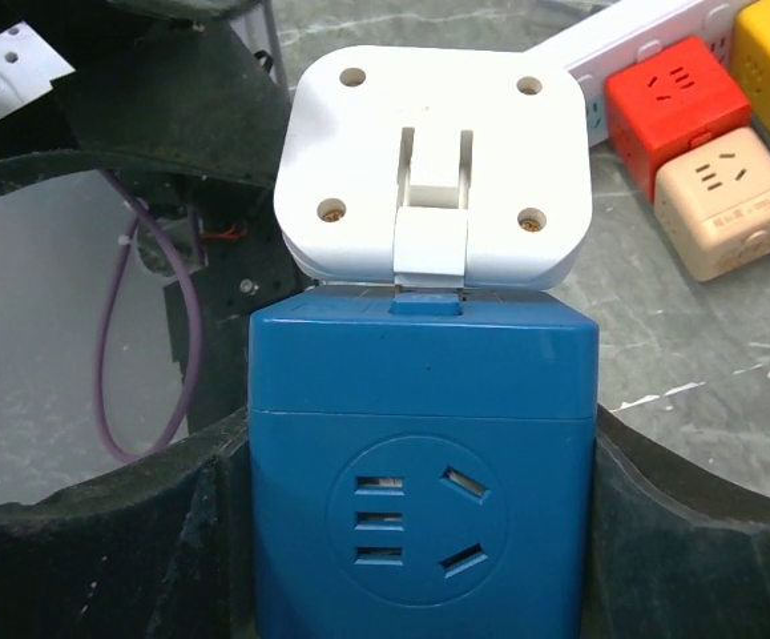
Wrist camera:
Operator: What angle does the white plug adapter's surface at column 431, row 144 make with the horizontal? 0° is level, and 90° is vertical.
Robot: 14 deg.
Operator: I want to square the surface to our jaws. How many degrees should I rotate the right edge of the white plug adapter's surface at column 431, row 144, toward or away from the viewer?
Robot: Turn it 1 deg away from the viewer.
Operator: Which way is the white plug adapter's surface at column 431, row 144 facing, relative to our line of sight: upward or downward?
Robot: Up.
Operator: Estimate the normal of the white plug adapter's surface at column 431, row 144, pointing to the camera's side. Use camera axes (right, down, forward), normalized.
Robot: (-0.14, -0.34, -0.93)
